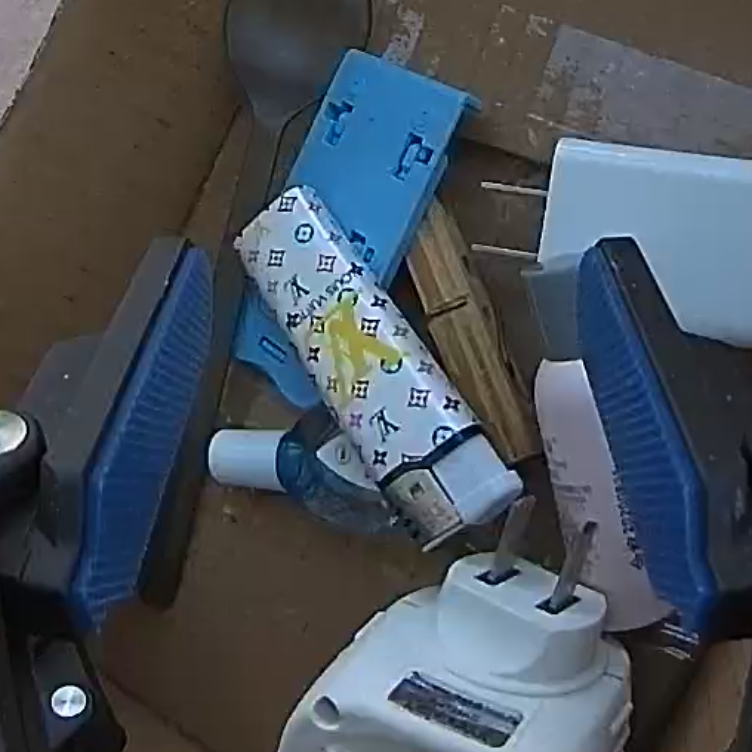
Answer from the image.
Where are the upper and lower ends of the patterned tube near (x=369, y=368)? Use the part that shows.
(x=265, y=204) and (x=478, y=527)
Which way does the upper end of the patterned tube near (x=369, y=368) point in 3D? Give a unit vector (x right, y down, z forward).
x=-0.51, y=-0.79, z=0.34
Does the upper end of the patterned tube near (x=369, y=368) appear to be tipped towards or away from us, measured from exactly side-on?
Away
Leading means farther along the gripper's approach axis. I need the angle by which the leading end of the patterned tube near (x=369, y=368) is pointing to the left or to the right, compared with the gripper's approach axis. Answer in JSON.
{"direction": "left", "degrees": 35}
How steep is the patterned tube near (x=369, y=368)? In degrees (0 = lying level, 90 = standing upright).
4°
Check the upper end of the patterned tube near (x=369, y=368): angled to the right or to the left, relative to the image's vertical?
Left
